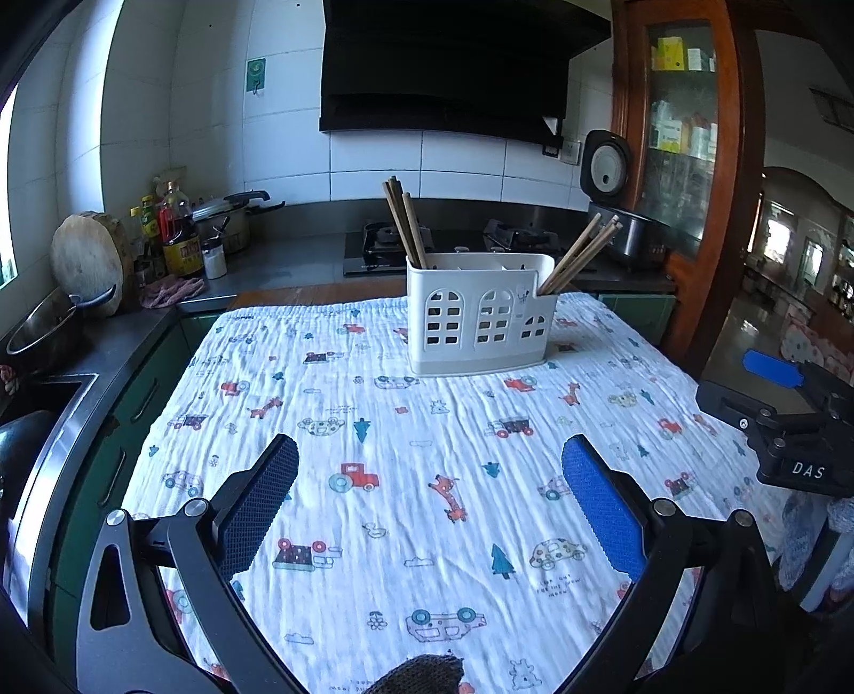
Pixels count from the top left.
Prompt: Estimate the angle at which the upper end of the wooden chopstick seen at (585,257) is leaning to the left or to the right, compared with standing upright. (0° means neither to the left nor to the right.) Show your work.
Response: Ends: upper (618,221); lower (552,292)
Axis, lower to upper (right, down, forward): (0.34, -0.50, -0.80)
Up: (0.03, -0.85, -0.53)
Result: Right by 29 degrees.

